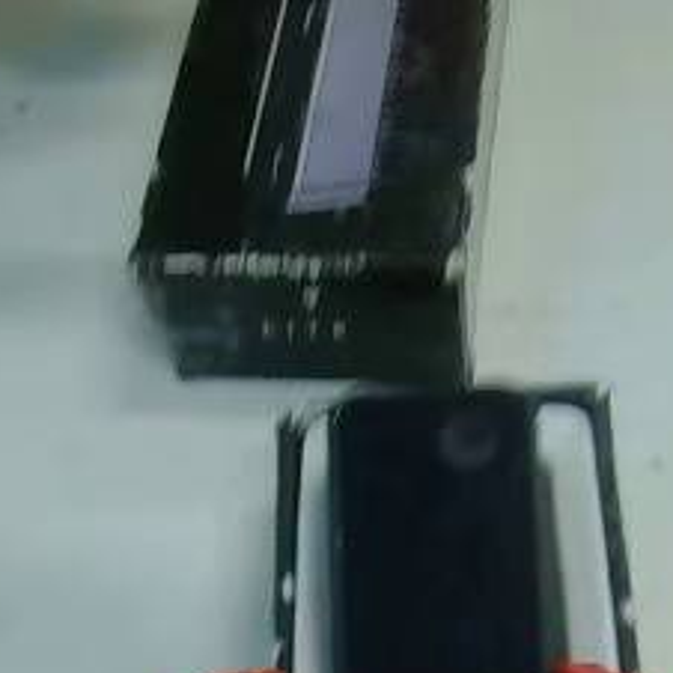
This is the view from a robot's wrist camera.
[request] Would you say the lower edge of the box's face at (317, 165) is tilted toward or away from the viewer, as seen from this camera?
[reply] Toward the viewer
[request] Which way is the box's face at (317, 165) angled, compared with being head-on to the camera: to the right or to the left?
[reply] To the left
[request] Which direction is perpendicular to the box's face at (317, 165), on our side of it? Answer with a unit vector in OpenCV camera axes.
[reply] [-0.16, -0.67, -0.73]
